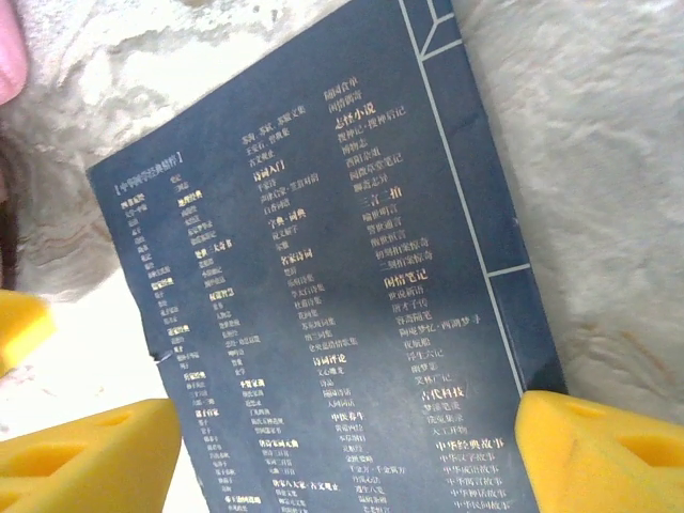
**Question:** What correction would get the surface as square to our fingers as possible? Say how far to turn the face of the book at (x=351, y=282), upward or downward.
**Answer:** turn it 15° down

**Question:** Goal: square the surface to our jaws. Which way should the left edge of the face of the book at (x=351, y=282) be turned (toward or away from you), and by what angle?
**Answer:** turn it 26° toward me

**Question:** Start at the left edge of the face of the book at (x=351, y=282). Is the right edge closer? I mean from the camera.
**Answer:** yes

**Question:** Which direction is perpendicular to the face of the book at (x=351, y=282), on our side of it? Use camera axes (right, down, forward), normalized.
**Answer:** (-0.45, 0.16, -0.88)

